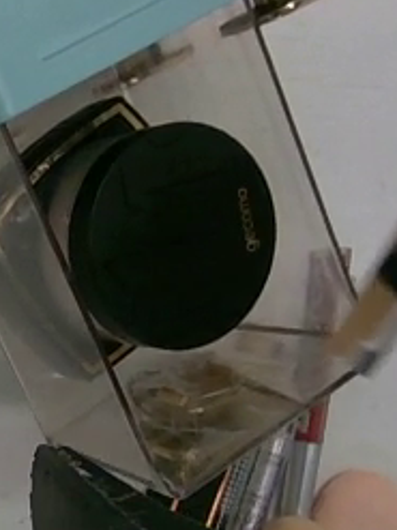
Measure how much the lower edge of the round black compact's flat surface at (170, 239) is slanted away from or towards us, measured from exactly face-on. 0 deg.
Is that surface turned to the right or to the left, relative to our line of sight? To the right.
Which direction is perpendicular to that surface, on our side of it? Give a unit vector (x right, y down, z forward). [0.64, 0.02, -0.77]
